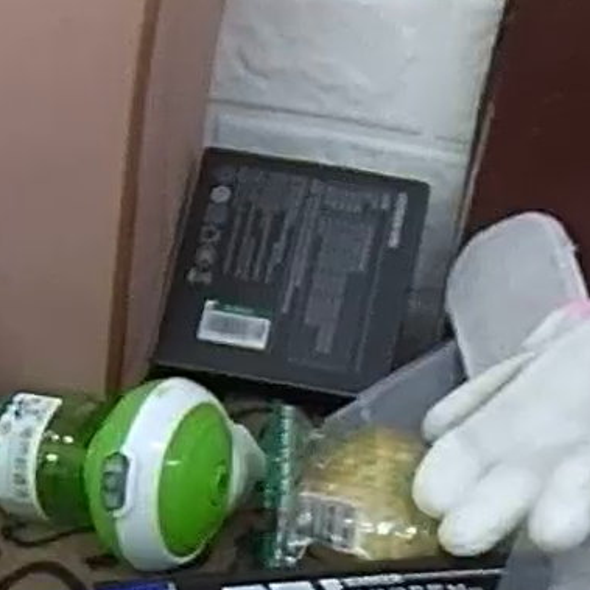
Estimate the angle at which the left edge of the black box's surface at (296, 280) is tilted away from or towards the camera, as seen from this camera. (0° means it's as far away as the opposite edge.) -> Away by 2°.
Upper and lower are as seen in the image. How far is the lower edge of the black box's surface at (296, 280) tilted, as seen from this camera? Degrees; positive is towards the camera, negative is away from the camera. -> 17
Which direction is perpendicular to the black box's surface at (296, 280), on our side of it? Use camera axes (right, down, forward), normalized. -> [-0.04, -0.28, -0.96]
